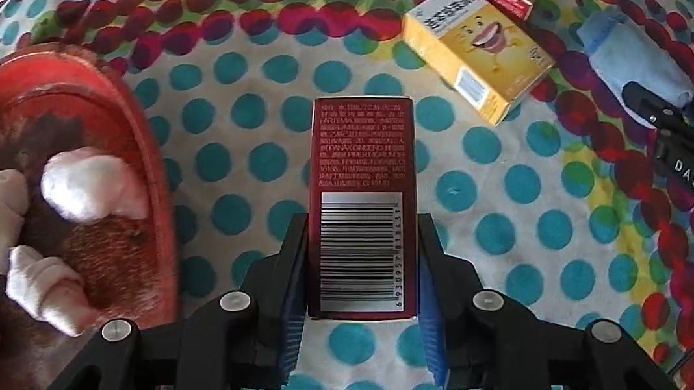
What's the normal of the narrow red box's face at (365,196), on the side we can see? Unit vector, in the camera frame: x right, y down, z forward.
x=0.00, y=-0.13, z=-0.99
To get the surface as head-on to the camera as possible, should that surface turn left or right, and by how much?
Turn it left by 3°.
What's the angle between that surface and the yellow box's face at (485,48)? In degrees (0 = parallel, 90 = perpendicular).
7°.
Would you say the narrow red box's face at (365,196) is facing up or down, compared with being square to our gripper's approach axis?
Up.
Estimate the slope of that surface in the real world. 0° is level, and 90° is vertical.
8°.
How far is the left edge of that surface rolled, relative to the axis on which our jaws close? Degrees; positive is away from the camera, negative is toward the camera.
-1
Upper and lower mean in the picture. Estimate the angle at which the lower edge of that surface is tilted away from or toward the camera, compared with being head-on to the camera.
Toward by 7°.
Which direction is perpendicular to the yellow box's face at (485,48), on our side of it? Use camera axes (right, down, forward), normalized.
x=-0.06, y=-0.24, z=-0.97
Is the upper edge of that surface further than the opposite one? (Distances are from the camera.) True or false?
True.
